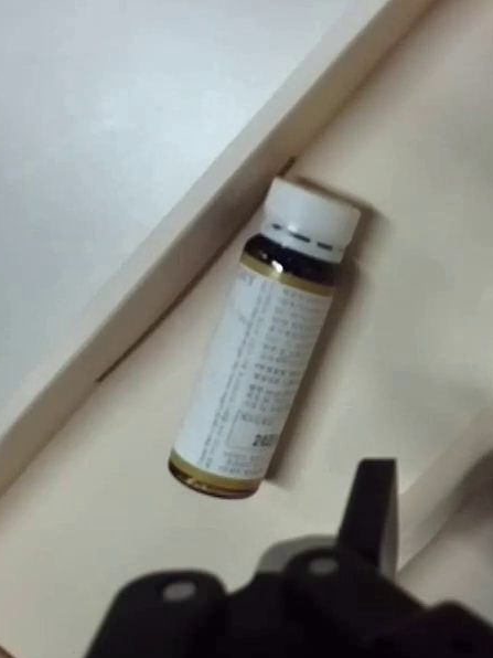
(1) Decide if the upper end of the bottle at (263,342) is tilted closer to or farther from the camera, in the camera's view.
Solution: closer to the camera
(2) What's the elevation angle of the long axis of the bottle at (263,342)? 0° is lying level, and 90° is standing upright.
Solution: 1°
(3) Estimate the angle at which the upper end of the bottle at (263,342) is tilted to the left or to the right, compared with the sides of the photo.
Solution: 20° to the right
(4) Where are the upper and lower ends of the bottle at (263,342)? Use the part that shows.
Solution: (317,191) and (209,493)
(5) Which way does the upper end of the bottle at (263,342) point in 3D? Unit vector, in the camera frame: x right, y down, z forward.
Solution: [0.32, -0.92, -0.22]
